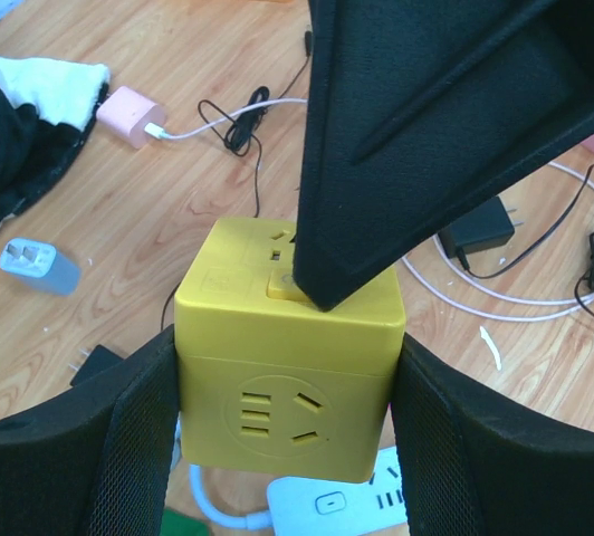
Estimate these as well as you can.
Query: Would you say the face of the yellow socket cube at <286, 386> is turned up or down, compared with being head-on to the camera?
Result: Down.
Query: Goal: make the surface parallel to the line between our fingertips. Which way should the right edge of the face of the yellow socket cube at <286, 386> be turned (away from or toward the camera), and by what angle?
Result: Turn it 4° away from the camera.
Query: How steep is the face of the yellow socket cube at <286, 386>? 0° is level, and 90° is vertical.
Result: 49°.
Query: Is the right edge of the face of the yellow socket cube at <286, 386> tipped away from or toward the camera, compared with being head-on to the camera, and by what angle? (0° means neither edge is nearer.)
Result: 6° toward the camera.
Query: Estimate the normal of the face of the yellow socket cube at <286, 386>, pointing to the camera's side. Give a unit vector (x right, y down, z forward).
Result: x=-0.07, y=0.44, z=-0.90
